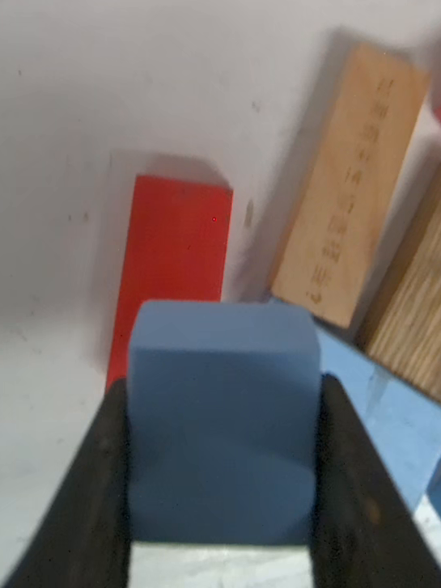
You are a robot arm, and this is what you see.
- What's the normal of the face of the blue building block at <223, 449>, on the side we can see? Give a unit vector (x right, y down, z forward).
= [0.02, 0.37, -0.93]
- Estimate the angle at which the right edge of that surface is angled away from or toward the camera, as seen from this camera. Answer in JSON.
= {"direction": "away", "degrees": 2}
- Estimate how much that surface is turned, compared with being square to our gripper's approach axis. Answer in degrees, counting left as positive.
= -1
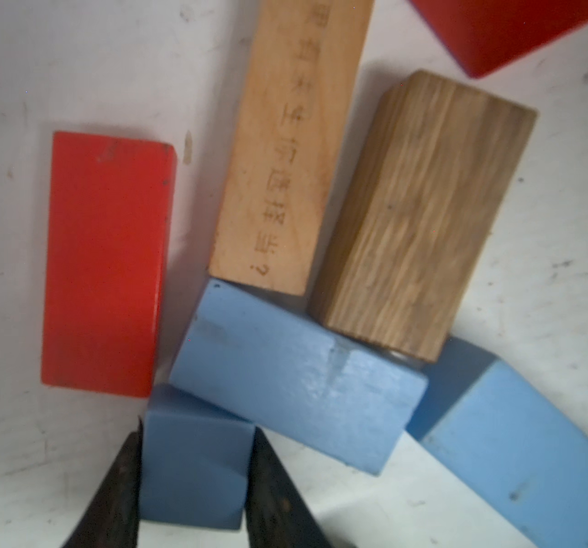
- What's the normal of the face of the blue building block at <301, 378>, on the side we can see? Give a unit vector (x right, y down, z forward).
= [0.26, 0.18, -0.95]
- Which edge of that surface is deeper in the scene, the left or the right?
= Right.
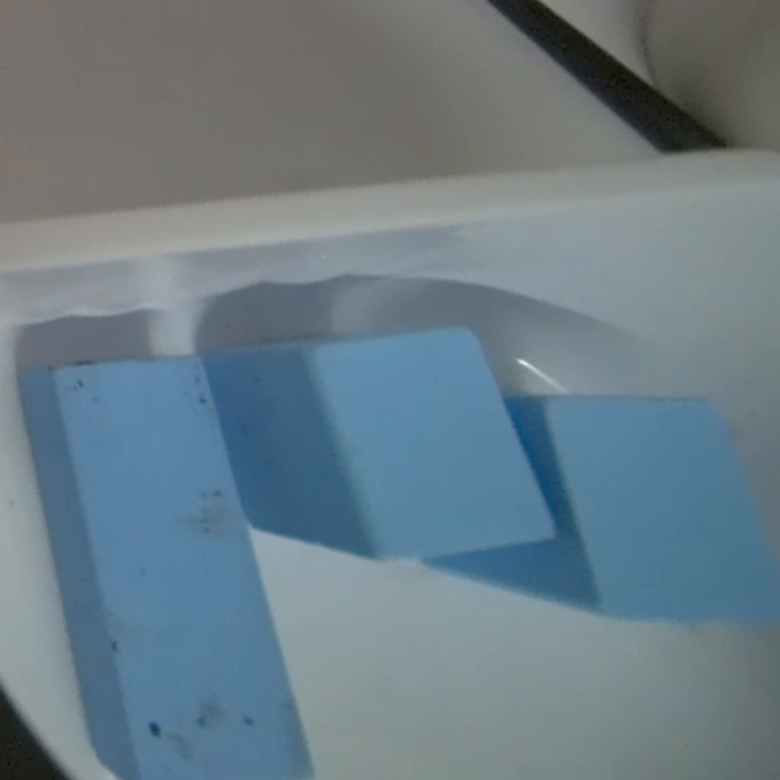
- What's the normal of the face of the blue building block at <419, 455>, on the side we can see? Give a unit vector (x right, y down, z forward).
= [0.63, -0.05, -0.78]
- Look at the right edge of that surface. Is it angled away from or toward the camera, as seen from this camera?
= Away.
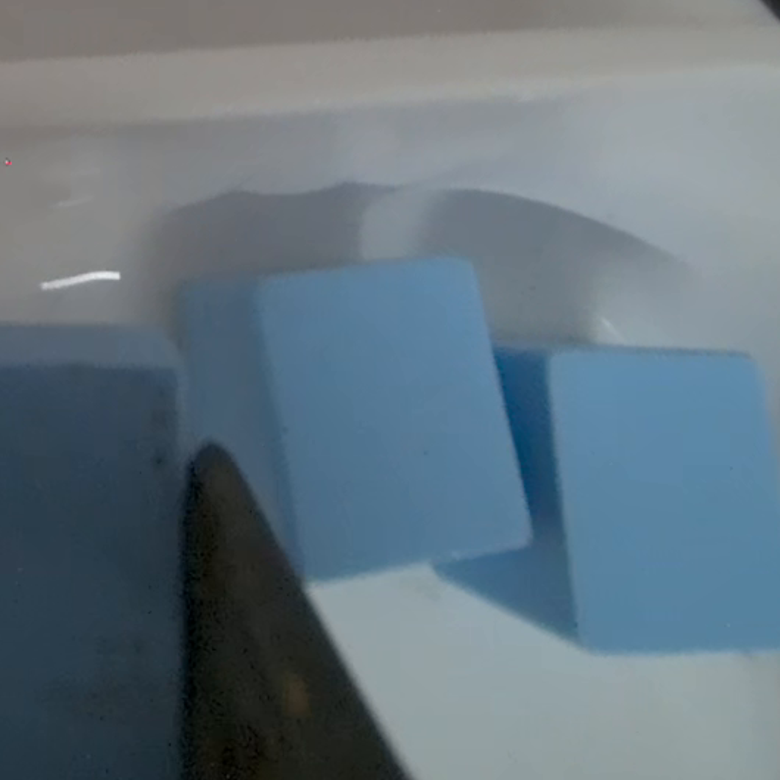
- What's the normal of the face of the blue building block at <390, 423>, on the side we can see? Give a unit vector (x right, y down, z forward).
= [0.44, 0.08, -0.90]
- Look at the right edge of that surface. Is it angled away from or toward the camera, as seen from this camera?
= Away.
